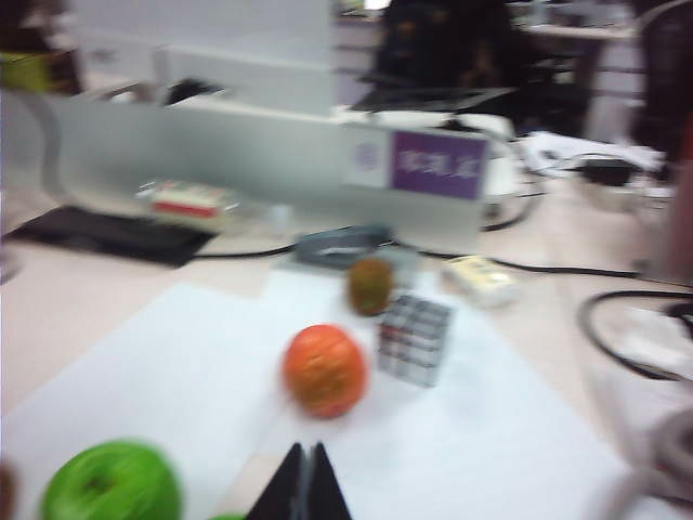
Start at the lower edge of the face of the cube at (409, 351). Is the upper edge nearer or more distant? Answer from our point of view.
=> nearer
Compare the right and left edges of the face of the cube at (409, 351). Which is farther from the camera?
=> the left edge
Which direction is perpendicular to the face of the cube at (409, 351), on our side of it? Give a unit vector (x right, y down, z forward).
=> [-0.44, 0.42, -0.79]
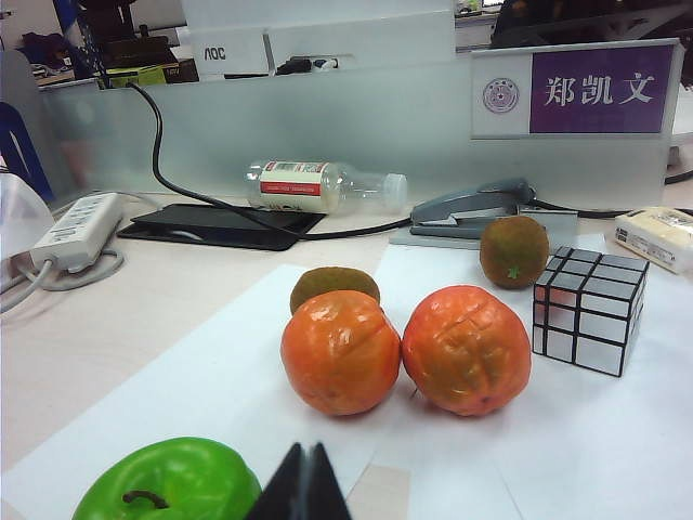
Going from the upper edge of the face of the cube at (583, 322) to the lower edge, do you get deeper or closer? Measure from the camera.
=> deeper
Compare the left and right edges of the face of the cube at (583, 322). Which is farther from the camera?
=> the left edge
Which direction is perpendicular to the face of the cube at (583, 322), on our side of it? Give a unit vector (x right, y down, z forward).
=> [-0.60, 0.42, -0.68]
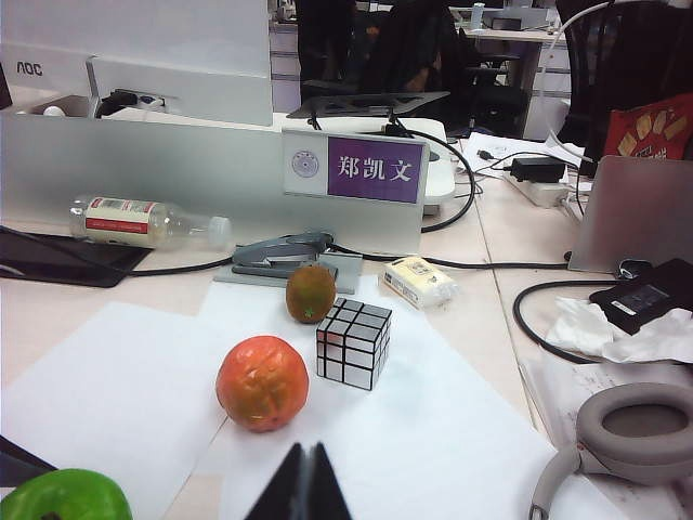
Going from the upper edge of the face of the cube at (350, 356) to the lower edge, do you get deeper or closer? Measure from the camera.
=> deeper
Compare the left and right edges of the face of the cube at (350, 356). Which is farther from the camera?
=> the left edge
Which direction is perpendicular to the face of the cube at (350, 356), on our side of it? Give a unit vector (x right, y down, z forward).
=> [-0.35, 0.43, -0.84]
